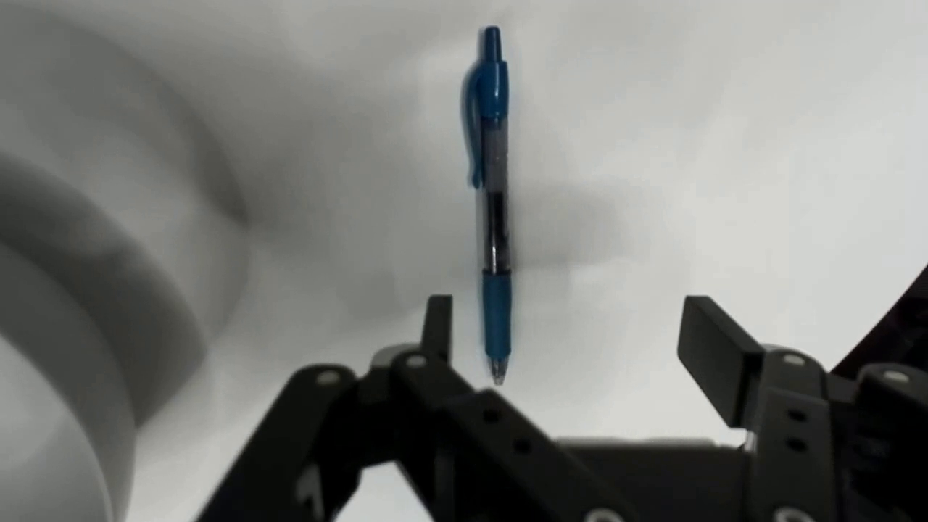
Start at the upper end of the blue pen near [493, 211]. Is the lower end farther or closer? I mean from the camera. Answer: Farther
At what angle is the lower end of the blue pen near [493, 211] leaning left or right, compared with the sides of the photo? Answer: 3° right
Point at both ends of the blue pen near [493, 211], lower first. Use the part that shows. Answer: [501, 384] and [485, 27]
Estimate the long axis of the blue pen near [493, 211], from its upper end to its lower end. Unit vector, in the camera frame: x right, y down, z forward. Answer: [0.06, 0.93, 0.37]
